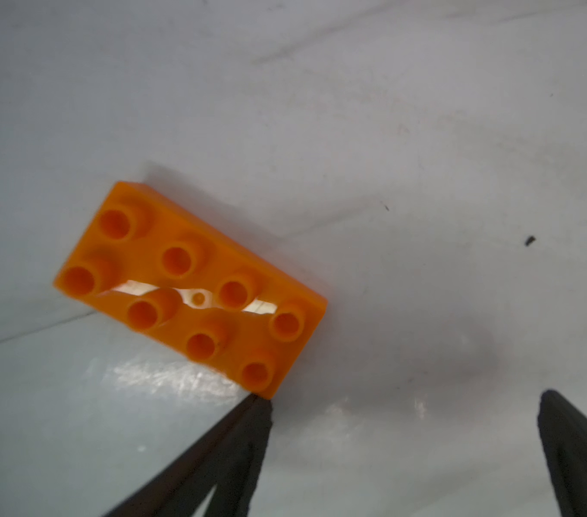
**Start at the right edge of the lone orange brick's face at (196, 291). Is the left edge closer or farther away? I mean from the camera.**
farther away

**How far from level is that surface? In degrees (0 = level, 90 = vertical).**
3 deg

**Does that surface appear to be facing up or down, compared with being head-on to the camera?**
down

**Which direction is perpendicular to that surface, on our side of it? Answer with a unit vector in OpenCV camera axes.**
(-0.18, 0.11, -0.98)

